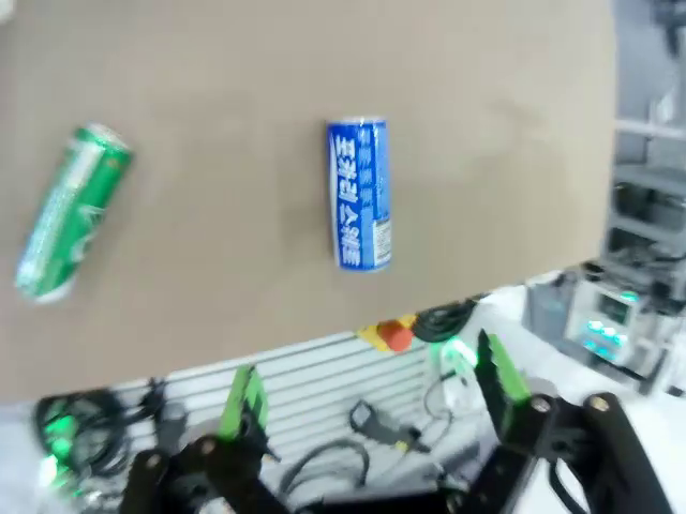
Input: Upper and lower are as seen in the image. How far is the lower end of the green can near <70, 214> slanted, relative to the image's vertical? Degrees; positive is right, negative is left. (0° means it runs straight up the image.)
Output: -23
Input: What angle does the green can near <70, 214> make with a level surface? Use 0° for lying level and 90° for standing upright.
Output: 1 deg
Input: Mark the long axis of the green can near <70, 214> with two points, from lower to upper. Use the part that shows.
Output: <37, 302> and <111, 129>
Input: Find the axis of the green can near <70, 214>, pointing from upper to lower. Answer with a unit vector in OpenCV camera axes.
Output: (-0.52, 0.86, 0.03)
